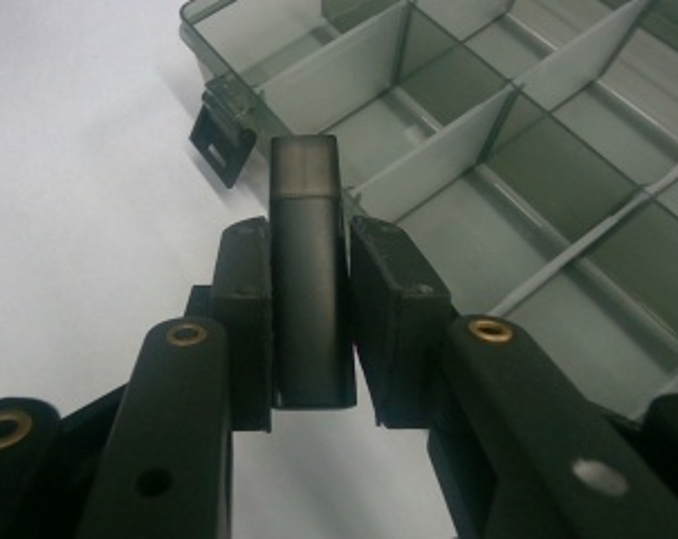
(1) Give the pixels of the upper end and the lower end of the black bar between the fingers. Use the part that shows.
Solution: (303,136) and (315,408)
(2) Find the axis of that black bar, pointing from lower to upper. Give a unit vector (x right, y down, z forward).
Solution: [-0.06, -0.97, 0.24]
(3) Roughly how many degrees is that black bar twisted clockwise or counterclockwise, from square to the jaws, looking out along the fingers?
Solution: CCW by 2°
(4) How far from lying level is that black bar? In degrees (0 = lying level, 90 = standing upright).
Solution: 8°
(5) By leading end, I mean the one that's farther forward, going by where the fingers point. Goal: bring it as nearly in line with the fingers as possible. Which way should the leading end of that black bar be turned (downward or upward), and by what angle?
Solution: turn it down by 59°
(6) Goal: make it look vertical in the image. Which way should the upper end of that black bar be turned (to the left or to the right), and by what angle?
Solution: turn it right by 2°
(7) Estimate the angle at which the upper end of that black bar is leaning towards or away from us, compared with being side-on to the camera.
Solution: away by 15°
